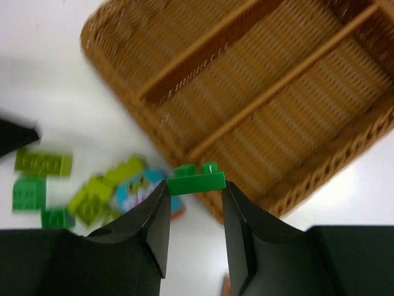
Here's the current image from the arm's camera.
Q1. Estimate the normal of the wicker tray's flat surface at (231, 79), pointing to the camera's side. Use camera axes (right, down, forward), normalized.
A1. (-0.08, -0.06, -0.99)

